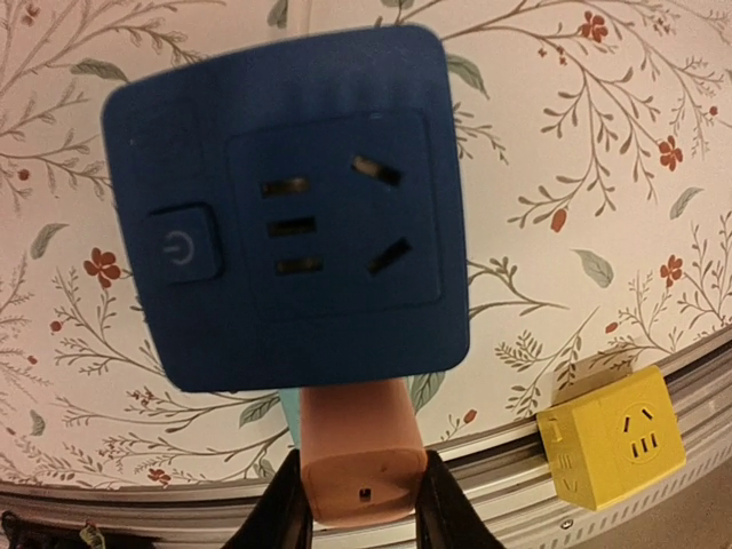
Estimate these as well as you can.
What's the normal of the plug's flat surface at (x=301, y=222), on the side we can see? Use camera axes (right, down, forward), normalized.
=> (0.05, 0.29, -0.96)
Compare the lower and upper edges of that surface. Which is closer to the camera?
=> The upper edge
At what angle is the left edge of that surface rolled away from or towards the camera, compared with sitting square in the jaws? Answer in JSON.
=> {"direction": "towards", "degrees": 2}
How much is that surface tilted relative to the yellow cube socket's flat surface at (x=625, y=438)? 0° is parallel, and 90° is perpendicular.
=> 42 degrees
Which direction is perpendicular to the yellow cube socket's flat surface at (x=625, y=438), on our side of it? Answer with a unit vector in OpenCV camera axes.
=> (-0.13, -0.40, -0.91)
